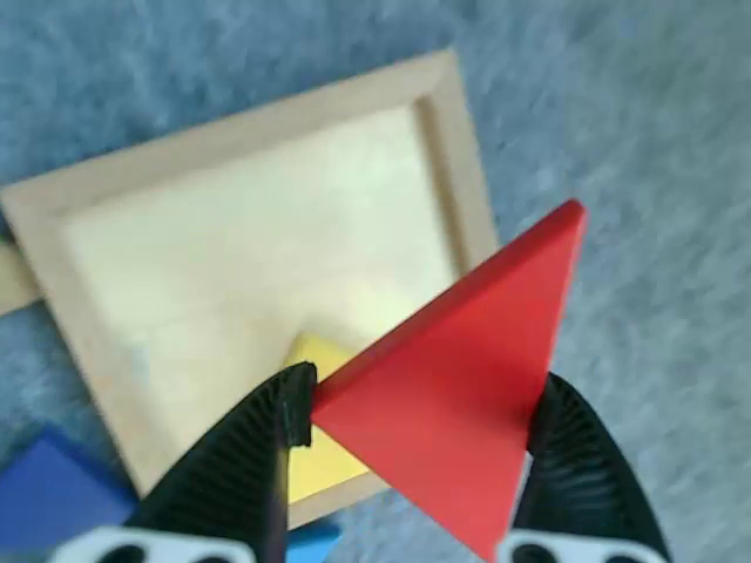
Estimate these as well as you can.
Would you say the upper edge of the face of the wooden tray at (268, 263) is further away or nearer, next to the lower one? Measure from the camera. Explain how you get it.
Normal (right, down, forward): x=0.21, y=0.22, z=-0.95
Result: nearer
